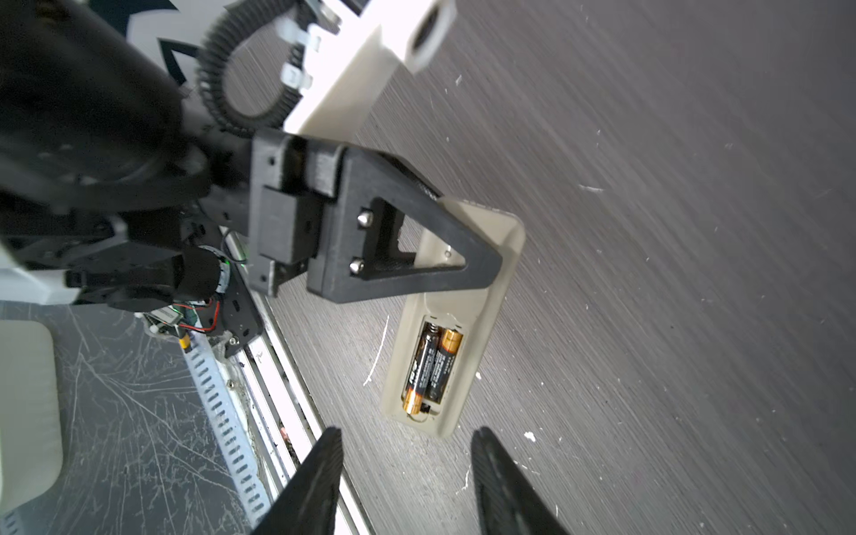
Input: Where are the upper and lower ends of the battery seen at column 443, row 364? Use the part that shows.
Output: column 454, row 329 and column 432, row 401
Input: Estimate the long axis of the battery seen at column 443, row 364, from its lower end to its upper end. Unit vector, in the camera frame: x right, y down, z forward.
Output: [0.24, -0.92, -0.33]
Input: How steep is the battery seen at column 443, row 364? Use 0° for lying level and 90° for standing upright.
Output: 23°.
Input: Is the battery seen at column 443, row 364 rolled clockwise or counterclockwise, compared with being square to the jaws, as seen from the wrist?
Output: CW.
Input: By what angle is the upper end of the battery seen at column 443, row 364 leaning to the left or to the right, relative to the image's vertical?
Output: 17° right.
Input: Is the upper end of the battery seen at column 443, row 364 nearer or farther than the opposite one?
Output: Nearer.
